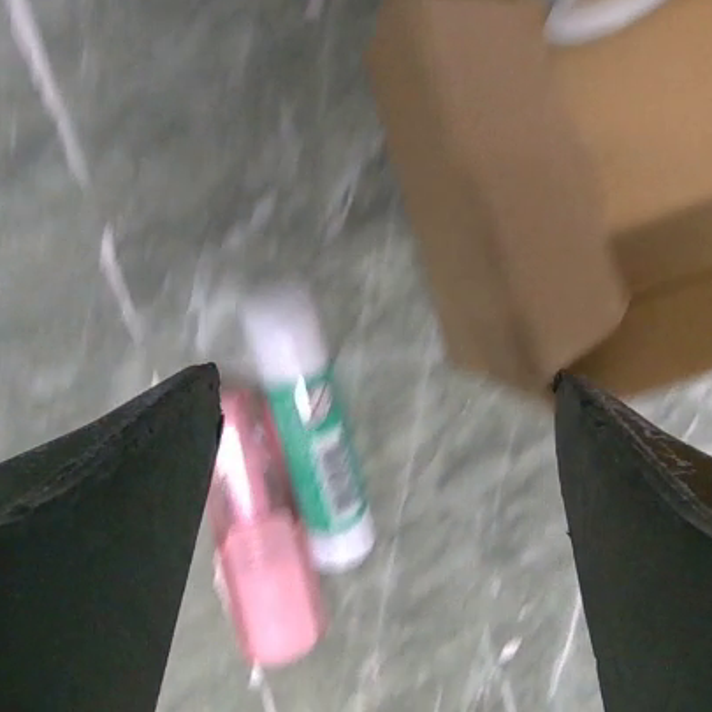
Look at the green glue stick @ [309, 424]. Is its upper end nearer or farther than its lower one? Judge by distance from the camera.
Nearer.

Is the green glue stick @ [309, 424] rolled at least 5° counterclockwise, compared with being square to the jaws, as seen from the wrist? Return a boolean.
True

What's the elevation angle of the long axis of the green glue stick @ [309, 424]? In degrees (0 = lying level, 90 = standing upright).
0°.

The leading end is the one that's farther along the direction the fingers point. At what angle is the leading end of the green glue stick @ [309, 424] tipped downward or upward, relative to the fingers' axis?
Upward by 58°.

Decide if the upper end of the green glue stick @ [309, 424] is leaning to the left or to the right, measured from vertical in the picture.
To the left.

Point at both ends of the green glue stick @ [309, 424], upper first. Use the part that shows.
[270, 286] and [350, 568]

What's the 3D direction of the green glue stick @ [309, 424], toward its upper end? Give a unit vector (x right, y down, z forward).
[-0.23, -0.90, -0.36]

